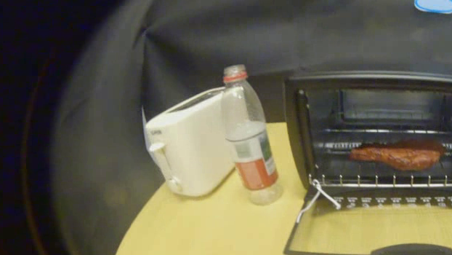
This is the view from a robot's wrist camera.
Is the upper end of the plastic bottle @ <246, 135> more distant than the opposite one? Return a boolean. False
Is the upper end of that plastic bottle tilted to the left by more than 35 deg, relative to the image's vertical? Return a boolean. False
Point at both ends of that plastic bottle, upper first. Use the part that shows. <233, 65> and <270, 202>
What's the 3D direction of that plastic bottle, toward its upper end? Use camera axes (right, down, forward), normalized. x=-0.28, y=-0.94, z=-0.21
